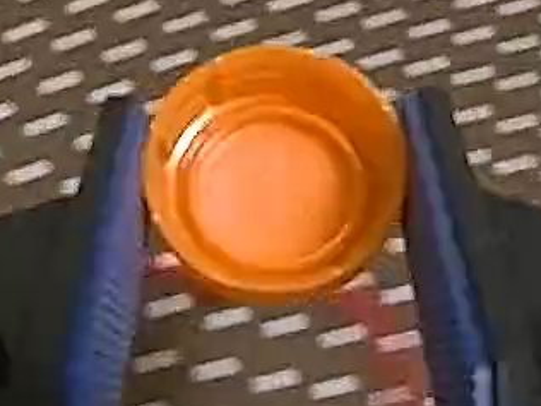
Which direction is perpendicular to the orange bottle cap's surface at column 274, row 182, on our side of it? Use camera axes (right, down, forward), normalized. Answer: x=-0.02, y=-0.15, z=-0.99
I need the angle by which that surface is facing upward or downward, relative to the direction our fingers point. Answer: 43° up
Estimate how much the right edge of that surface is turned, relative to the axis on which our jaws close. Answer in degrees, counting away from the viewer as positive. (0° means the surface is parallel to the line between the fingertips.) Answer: -2
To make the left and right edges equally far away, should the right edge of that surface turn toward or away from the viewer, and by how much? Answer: Turn it 1° away from the viewer
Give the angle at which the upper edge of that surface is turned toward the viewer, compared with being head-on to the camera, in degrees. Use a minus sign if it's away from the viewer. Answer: -10
